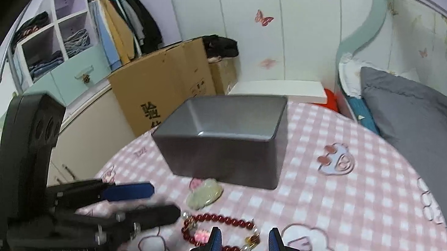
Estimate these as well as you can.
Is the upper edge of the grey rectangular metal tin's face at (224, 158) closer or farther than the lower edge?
Closer.
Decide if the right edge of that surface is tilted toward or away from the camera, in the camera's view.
Toward the camera.
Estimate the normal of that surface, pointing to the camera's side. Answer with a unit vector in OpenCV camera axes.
[-0.36, 0.55, -0.75]
